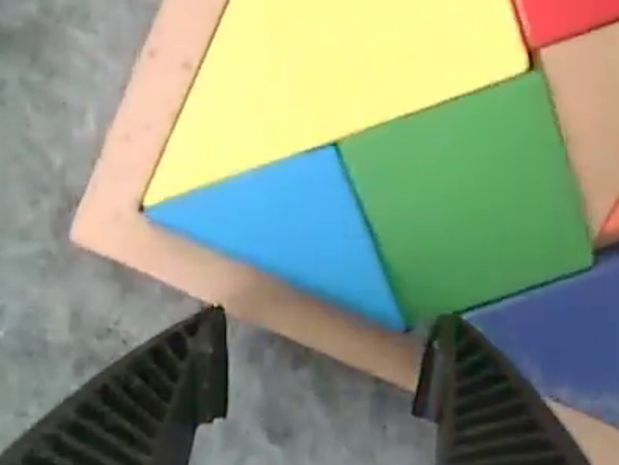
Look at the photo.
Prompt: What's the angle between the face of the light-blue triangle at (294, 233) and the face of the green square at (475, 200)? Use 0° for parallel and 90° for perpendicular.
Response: 0°

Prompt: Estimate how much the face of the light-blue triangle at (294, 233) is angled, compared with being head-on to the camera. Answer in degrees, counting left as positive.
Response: -1

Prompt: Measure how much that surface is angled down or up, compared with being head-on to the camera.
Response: 12° down

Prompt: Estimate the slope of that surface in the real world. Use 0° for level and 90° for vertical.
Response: 1°

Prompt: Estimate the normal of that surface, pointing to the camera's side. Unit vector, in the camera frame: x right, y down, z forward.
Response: (0.04, 0.21, -0.98)

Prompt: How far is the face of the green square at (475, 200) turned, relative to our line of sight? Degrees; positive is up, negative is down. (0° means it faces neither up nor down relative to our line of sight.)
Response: -10

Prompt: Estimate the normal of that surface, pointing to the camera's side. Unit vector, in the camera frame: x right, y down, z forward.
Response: (0.05, 0.21, -0.98)

